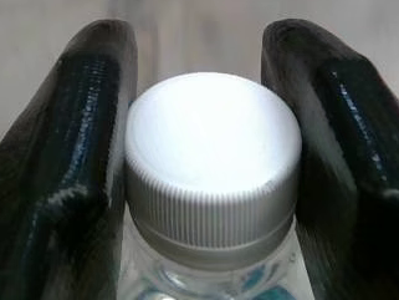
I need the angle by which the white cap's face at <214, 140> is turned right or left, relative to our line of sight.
1 degree right.
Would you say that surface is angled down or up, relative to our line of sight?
Up.
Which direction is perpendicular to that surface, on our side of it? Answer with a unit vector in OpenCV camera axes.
[0.00, -0.66, -0.75]
